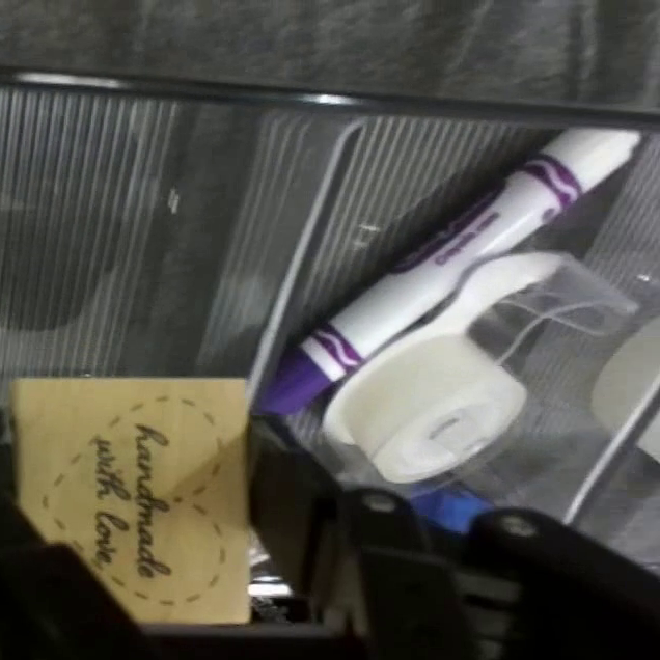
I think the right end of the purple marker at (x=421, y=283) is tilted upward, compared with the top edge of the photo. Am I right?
yep
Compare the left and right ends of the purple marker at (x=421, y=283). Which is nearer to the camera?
the left end
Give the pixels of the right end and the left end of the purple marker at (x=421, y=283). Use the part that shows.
(x=626, y=123) and (x=259, y=409)
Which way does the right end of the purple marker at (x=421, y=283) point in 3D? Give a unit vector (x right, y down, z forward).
[0.76, -0.65, 0.08]
